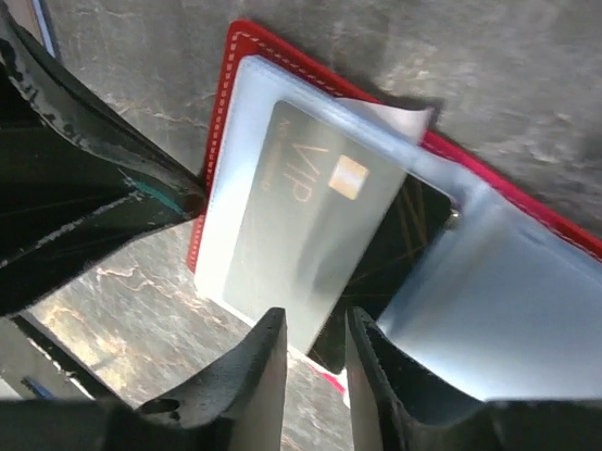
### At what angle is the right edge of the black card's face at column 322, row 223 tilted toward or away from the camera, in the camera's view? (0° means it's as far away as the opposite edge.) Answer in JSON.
{"direction": "toward", "degrees": 34}

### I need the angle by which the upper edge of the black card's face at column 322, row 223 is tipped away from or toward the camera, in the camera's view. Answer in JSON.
{"direction": "toward", "degrees": 26}

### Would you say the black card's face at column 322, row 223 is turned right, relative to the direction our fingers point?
No.

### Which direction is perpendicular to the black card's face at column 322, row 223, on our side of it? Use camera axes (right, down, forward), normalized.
x=-0.55, y=0.38, z=-0.74

